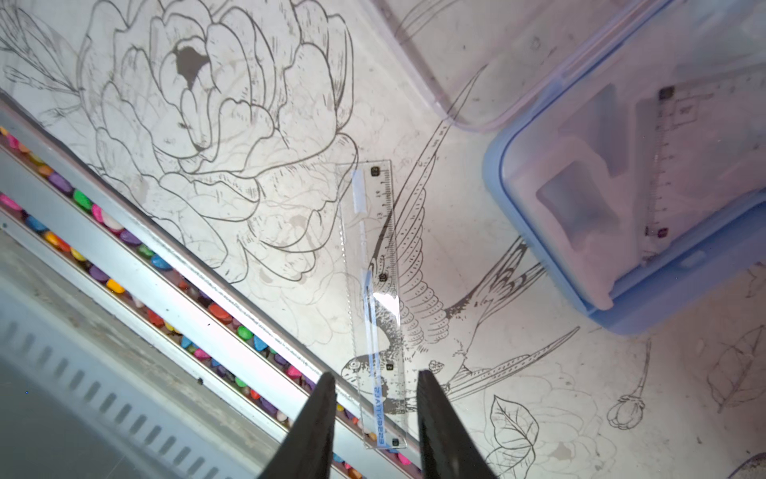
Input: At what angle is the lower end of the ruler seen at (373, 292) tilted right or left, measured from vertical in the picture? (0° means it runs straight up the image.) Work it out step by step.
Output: Ends: lower (385, 449); upper (362, 162)
Result: Right by 5 deg
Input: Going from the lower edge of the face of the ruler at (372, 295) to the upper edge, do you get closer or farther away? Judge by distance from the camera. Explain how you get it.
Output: Normal (right, down, forward): [-0.04, 0.27, -0.96]
Result: Closer
